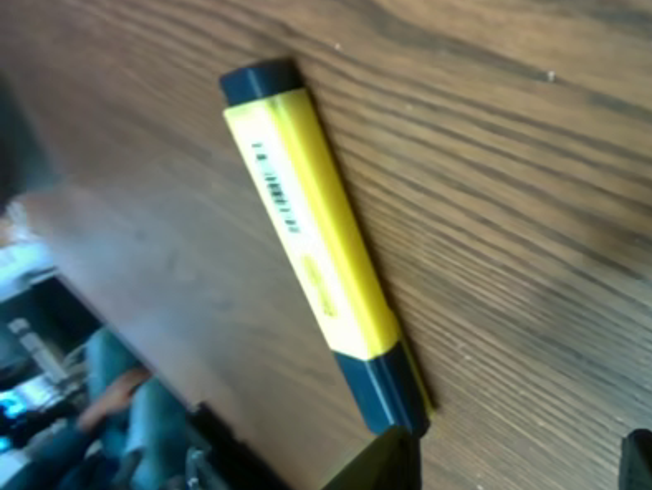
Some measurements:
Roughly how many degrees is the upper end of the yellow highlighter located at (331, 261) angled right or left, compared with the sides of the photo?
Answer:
Left by 23 deg
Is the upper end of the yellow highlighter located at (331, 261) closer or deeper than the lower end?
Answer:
Closer
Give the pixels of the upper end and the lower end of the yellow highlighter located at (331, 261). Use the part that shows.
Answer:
(250, 65) and (407, 441)
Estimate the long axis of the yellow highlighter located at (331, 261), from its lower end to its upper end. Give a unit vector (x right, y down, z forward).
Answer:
x=-0.35, y=-0.90, z=-0.25
